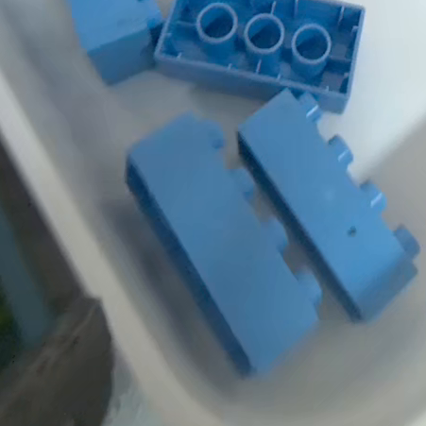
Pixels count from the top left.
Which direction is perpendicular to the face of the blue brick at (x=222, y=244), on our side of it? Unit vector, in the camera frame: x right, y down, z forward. (-0.05, -0.22, -0.98)
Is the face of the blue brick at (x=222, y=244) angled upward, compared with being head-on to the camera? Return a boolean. True
